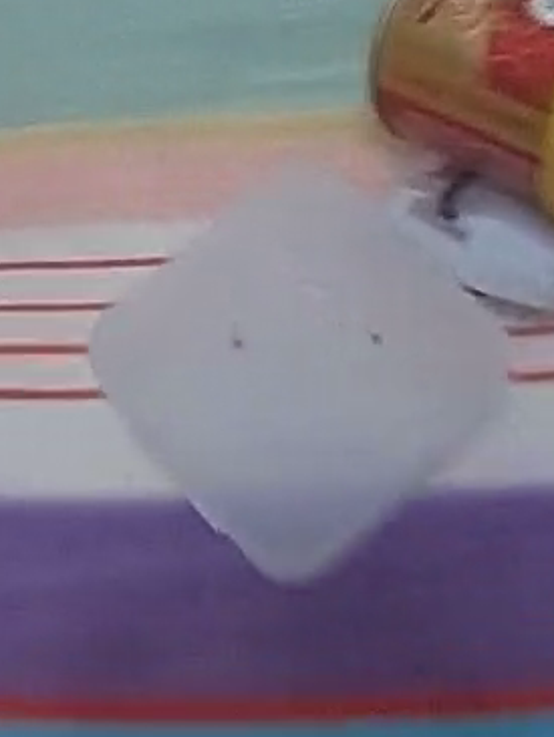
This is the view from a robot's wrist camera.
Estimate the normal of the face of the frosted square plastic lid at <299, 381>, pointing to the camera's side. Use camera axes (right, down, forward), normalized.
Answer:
x=-0.08, y=-0.26, z=-0.96
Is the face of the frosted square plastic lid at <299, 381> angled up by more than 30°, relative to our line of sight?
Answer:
Nope.
